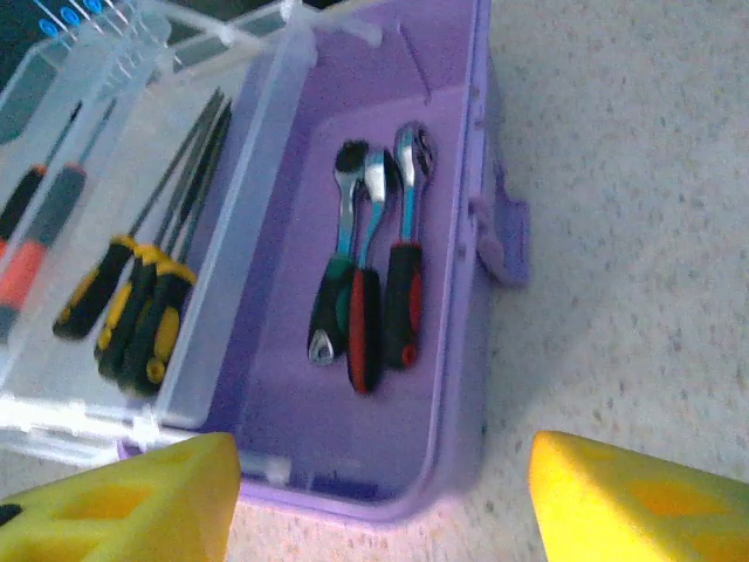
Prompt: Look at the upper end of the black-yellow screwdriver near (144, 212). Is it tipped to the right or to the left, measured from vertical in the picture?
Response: to the right

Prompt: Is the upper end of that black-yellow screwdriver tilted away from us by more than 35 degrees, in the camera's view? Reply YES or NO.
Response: NO

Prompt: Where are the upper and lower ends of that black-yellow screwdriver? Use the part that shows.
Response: (218, 93) and (65, 339)

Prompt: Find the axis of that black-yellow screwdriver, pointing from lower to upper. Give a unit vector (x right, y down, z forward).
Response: [0.30, -0.86, 0.41]

